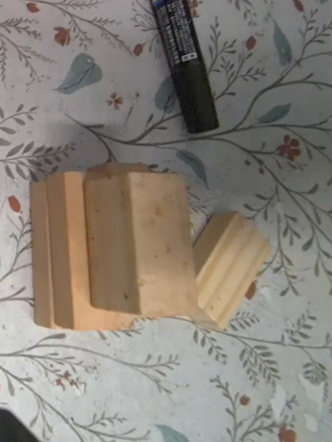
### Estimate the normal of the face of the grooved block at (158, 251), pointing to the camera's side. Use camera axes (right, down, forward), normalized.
(0.71, -0.09, -0.70)

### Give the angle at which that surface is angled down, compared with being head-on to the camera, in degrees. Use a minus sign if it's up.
-3

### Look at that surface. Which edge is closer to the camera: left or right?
left

